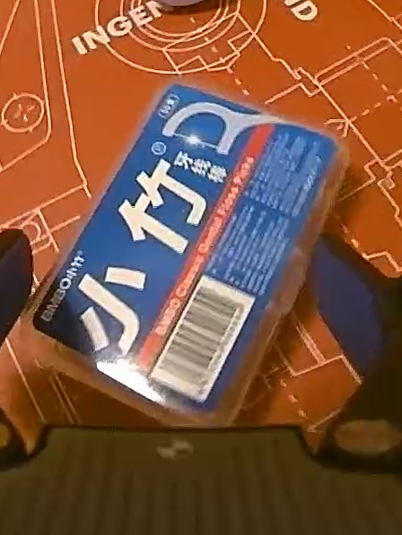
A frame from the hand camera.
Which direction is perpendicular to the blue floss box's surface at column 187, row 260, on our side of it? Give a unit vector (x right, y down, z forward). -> [-0.04, -0.28, -0.96]
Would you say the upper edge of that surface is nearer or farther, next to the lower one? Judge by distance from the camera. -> Farther
